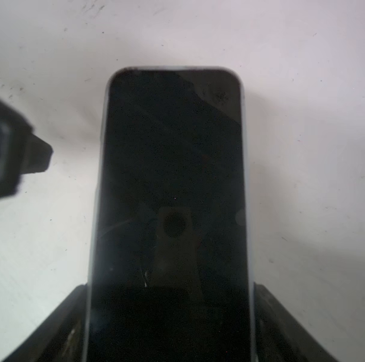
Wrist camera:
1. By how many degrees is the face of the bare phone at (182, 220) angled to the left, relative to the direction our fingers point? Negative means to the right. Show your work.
Normal (right, down, forward): [0.04, -0.20, -0.98]
Fingers: [-0.08, -0.46, 0.89]
Result: 3
